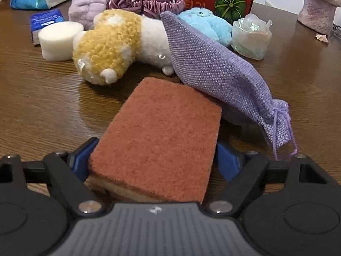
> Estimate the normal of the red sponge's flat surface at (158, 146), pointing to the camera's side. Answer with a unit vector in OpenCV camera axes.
(0.09, -0.68, -0.73)
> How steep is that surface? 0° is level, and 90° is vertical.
3 degrees
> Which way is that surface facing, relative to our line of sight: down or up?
Up
